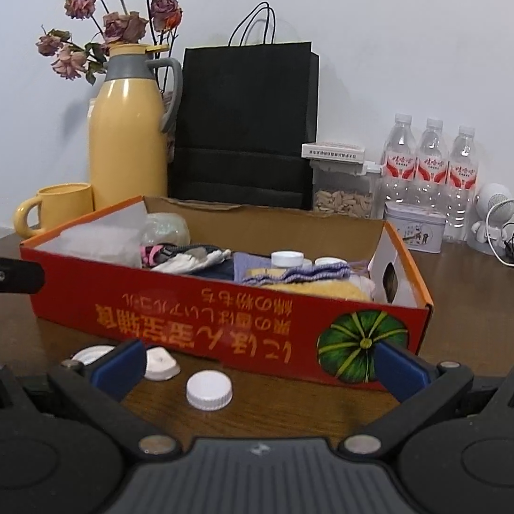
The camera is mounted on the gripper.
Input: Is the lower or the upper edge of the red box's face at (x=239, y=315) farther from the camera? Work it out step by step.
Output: Normal (right, down, forward): (-0.22, 0.37, -0.90)
Result: Lower.
